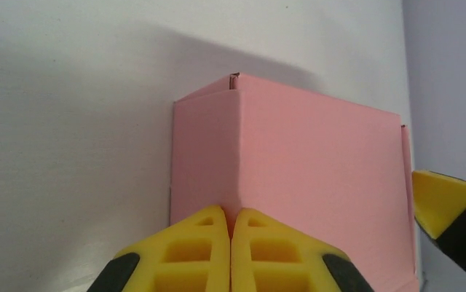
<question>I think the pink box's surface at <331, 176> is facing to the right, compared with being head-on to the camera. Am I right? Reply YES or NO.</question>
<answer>YES</answer>
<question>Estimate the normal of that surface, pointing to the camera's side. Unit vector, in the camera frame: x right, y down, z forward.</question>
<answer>[0.66, -0.02, -0.75]</answer>
